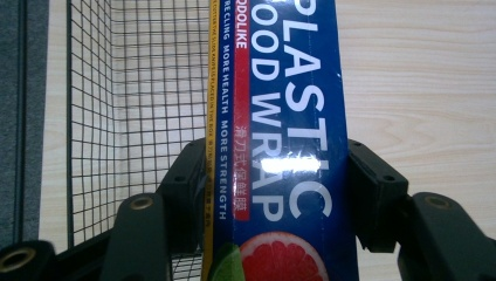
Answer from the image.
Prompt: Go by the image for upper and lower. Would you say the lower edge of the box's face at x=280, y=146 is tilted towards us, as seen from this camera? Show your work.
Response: Normal (right, down, forward): [0.18, -0.22, -0.96]
Result: Yes

